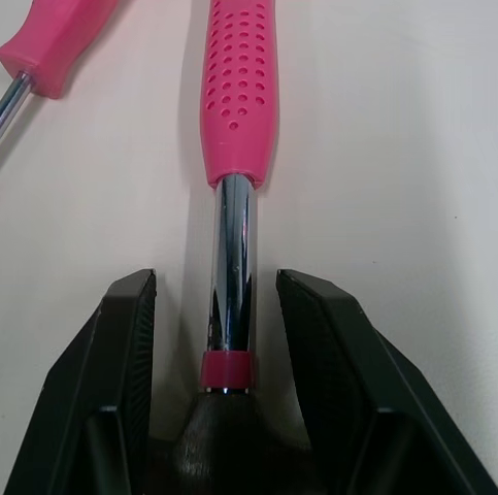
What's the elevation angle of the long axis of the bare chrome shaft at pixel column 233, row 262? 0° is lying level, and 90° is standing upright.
0°
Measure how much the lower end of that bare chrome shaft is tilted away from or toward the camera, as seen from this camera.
Toward by 20°
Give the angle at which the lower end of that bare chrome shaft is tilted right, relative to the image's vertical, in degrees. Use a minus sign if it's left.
-1
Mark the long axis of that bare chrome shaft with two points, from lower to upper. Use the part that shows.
column 232, row 351 and column 235, row 174
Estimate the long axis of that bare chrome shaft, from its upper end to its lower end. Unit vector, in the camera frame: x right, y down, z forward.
x=0.00, y=0.93, z=-0.36
